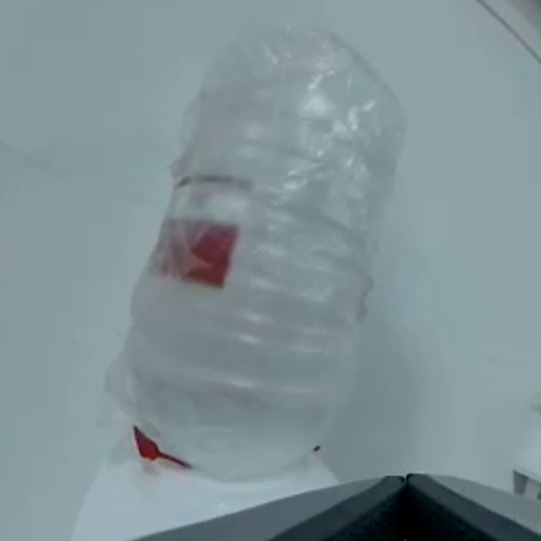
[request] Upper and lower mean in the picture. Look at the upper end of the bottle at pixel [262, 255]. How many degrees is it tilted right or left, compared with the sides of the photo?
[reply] 14° right.
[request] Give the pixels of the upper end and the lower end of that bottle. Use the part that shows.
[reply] [337, 37] and [224, 479]
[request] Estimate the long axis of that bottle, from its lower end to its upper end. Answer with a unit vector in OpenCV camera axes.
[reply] (0.24, -0.97, 0.03)
